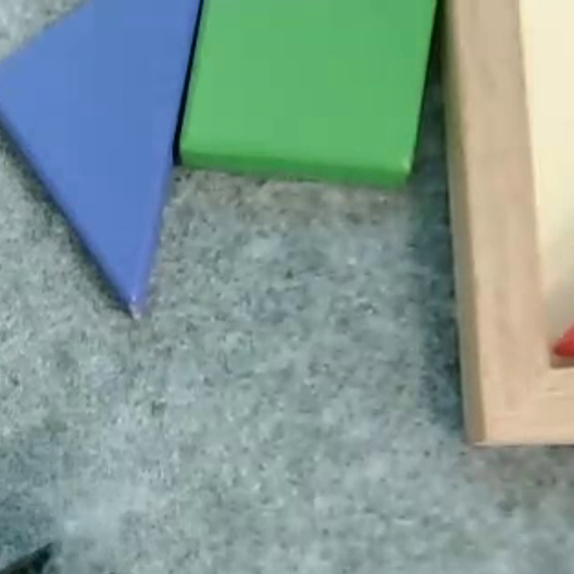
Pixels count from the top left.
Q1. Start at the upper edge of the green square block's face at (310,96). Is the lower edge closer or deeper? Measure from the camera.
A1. closer

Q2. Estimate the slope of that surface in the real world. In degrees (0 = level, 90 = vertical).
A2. 2 degrees

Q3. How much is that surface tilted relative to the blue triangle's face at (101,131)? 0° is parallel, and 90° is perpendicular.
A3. 2 degrees

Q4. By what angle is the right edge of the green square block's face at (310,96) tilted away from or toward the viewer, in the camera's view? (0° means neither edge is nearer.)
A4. 4 degrees away

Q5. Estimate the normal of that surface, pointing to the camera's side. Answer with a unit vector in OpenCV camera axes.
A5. (0.06, -0.24, -0.97)

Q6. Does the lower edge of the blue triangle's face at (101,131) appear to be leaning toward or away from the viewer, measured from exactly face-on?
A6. toward

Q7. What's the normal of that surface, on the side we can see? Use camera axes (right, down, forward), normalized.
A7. (0.06, -0.28, -0.96)

